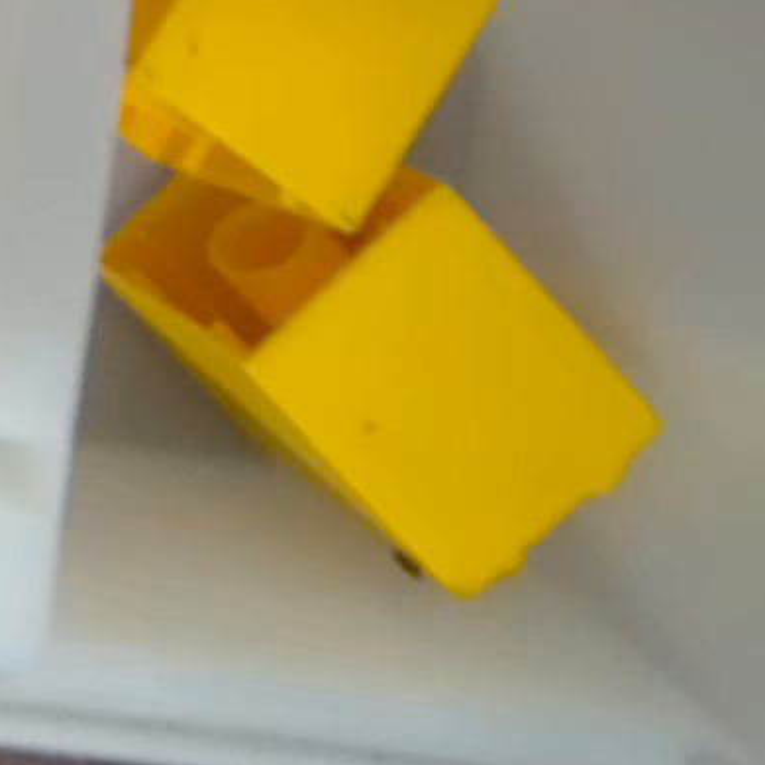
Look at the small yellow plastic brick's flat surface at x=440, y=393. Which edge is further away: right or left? The right edge
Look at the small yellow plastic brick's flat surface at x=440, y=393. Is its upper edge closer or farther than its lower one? Closer
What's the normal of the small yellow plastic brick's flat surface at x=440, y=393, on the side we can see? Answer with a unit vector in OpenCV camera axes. x=0.57, y=0.37, z=-0.73
